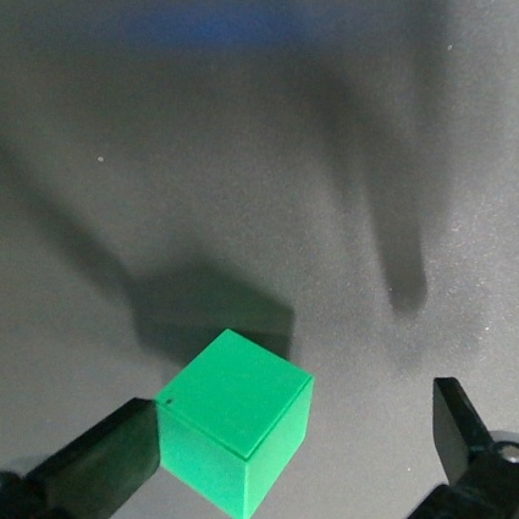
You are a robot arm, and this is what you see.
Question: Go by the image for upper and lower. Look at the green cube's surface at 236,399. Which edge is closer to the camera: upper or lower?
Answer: The lower edge

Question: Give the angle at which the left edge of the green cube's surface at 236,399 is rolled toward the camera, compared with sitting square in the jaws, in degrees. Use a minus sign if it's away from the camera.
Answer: 11

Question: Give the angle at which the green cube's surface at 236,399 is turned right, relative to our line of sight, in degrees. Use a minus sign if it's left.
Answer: 2

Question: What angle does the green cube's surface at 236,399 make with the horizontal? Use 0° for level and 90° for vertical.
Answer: 87 degrees

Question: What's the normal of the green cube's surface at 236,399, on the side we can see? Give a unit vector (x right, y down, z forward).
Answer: (0.08, -0.74, -0.67)

